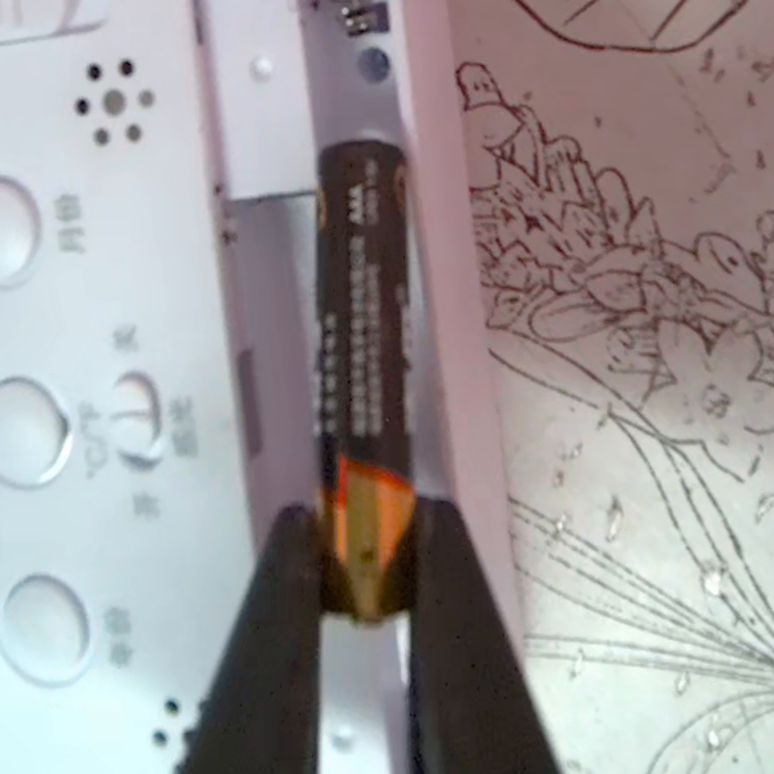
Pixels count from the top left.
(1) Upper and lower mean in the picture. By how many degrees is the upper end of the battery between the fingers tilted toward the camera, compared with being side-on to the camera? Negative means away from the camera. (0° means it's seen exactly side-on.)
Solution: -5
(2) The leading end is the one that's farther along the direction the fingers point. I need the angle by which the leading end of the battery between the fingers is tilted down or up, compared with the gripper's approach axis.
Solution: 41 deg up.
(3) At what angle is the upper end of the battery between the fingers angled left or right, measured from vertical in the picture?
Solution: 1 deg left.
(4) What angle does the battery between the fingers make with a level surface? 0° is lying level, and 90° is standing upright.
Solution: 24 deg.
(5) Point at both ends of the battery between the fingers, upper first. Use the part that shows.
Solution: 361,139 and 368,622
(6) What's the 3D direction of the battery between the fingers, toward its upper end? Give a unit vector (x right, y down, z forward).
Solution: (-0.02, -1.00, 0.06)
